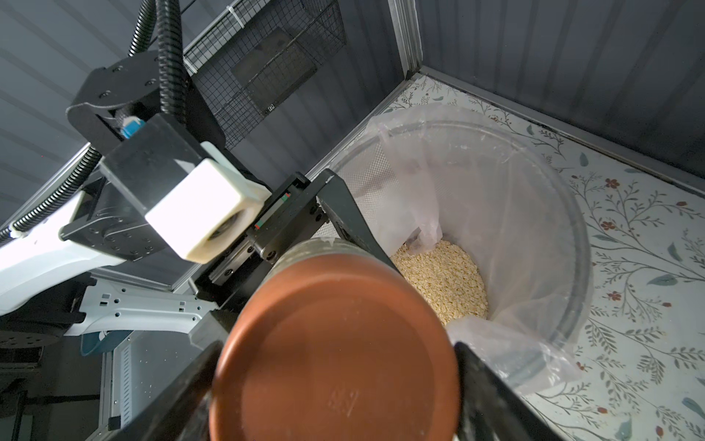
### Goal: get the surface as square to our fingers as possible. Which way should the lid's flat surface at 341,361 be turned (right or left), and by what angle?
turn it 5 degrees left

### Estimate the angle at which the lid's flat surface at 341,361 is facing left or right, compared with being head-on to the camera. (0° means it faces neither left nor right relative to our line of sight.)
4 degrees right

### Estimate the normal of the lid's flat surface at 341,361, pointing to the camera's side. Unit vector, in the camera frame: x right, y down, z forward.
x=0.11, y=0.04, z=-0.99

